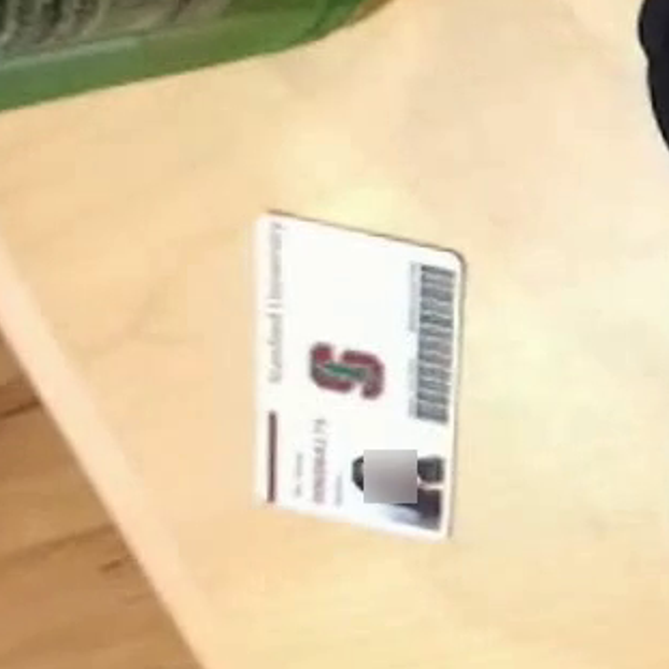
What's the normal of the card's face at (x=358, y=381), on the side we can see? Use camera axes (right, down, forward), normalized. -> (-0.53, 0.30, -0.79)
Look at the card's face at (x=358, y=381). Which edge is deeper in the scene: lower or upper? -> The lower edge.
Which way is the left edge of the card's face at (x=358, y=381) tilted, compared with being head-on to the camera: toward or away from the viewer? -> Away from the viewer.
